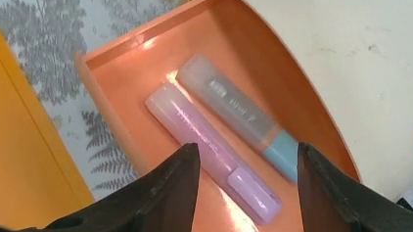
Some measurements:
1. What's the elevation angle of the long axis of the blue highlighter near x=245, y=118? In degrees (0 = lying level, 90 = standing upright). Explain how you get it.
Ends: right x=305, y=172; left x=185, y=64
Axis, left to right (right, down, forward): (0.74, 0.67, 0.04)
Up: (0.21, -0.09, -0.97)
Result: 3 degrees.
